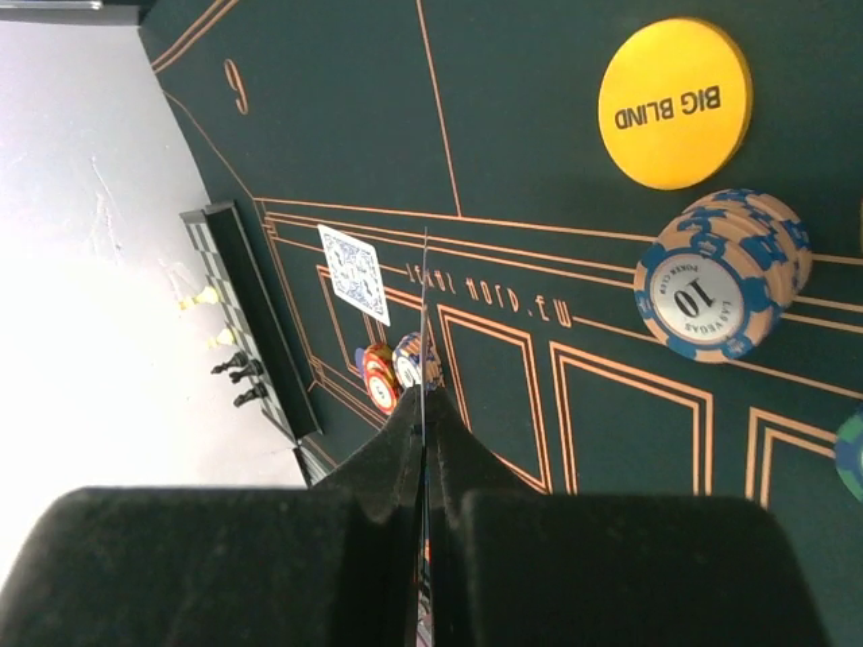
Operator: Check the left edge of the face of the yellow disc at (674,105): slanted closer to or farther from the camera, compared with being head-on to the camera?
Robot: Farther from the camera.
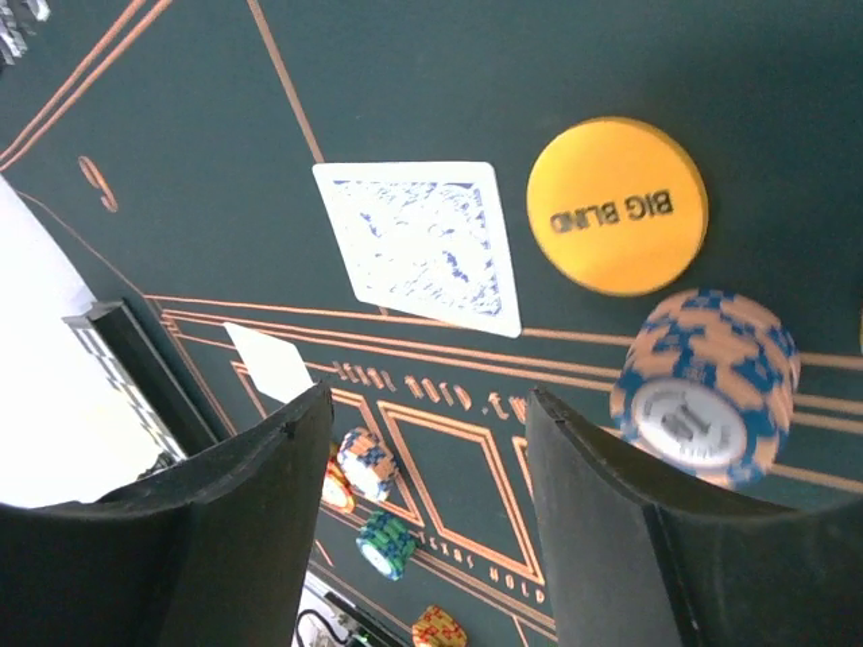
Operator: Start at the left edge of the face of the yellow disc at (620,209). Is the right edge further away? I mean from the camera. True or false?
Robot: False.
